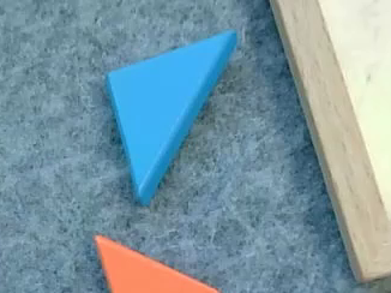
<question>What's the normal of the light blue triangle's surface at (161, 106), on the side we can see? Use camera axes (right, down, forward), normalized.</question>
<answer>x=-0.11, y=-0.31, z=-0.94</answer>
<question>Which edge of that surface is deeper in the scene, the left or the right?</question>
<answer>The left edge</answer>
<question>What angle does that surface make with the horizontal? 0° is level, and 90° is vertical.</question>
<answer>2 deg</answer>
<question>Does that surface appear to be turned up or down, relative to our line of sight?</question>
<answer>Up</answer>
